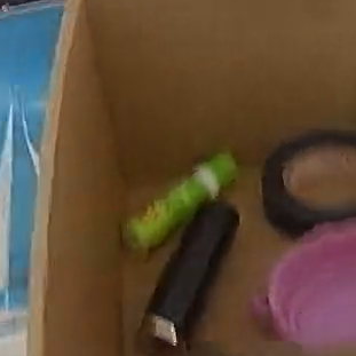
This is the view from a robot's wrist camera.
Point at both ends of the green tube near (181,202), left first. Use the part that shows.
(128,247) and (235,158)
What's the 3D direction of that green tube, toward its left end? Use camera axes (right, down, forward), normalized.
x=-0.69, y=0.52, z=-0.50
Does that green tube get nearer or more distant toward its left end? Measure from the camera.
nearer
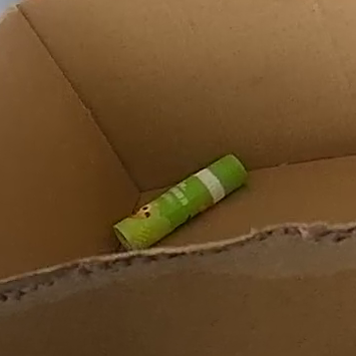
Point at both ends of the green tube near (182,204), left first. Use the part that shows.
(120,244) and (244,165)
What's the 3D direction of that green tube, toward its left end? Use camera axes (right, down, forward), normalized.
x=-0.79, y=0.52, z=-0.32
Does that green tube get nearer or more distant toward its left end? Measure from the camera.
nearer
